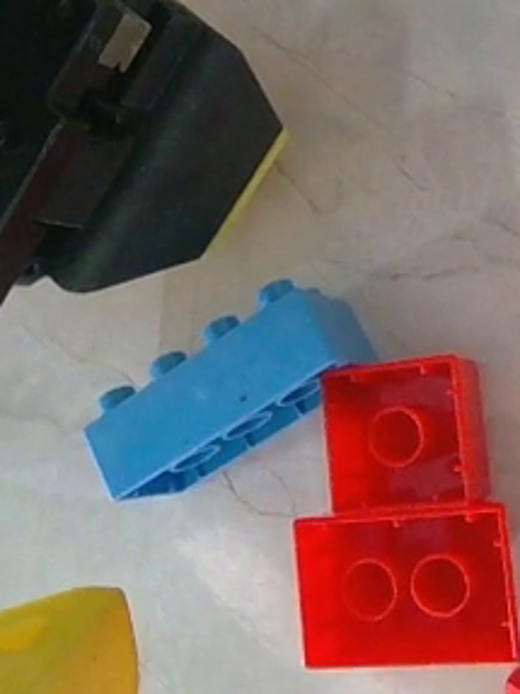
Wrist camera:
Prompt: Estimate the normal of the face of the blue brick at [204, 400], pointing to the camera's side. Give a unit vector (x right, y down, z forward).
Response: [-0.45, -0.08, -0.89]

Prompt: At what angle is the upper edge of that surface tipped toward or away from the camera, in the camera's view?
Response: away from the camera by 2 degrees

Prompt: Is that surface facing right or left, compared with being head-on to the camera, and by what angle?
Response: left by 30 degrees

